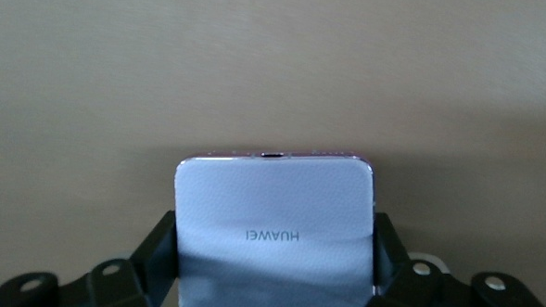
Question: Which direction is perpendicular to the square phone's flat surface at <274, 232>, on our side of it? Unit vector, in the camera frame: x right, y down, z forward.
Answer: [-0.12, 0.17, -0.98]

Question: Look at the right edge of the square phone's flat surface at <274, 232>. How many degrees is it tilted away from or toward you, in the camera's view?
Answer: 7 degrees toward me.

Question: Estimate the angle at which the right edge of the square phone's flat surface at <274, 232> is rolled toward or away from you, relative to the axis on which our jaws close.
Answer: 3 degrees toward me.

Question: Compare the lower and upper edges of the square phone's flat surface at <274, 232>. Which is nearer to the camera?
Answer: The upper edge.

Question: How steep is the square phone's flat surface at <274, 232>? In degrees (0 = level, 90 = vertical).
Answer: 5 degrees.

